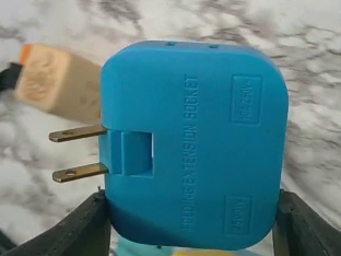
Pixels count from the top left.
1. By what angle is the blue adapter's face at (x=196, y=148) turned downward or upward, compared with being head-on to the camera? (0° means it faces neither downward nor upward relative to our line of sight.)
19 deg down.
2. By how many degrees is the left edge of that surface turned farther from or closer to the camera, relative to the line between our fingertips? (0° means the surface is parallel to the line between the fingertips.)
2 deg farther.
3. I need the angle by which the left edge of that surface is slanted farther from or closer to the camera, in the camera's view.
5 deg farther.
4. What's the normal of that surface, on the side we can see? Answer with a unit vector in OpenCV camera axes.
x=-0.14, y=0.27, z=-0.95
